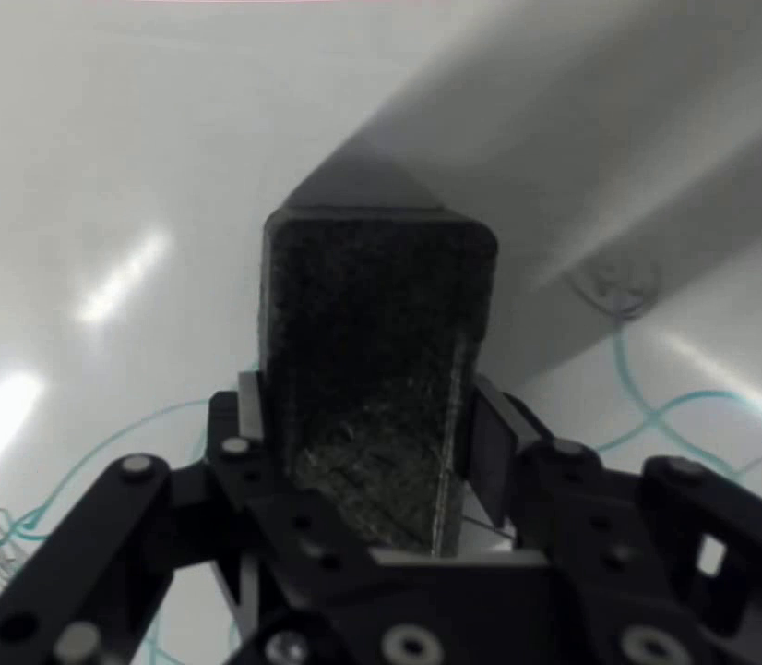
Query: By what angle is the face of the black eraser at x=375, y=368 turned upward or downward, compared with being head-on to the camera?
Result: down by 18 degrees
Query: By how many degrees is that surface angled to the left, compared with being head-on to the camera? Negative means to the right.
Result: -13
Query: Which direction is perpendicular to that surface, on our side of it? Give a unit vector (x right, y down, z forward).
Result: (0.23, 0.25, -0.94)
